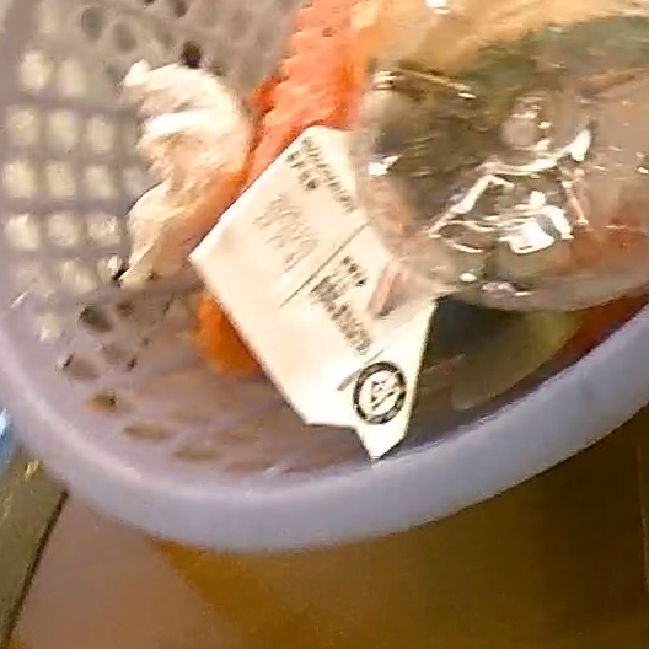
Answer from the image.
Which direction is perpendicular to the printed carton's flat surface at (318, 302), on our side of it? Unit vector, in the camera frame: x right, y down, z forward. [-0.41, -0.02, -0.91]
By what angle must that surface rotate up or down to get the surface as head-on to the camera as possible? turn it down by 3°
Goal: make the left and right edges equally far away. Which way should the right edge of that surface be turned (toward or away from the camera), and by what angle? turn it away from the camera by 24°
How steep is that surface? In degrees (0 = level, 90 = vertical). 54°
